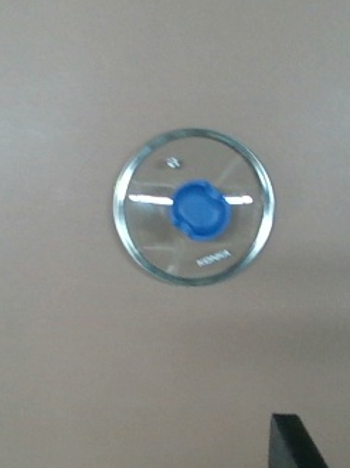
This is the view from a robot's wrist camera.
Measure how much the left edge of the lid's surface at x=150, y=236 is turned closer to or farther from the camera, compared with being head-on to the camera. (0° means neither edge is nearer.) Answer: closer by 2°
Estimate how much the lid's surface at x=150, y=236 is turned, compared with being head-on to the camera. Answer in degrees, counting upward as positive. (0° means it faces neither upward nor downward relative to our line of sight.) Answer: -5
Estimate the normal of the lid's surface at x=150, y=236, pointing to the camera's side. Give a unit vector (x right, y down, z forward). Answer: x=0.07, y=0.08, z=-0.99
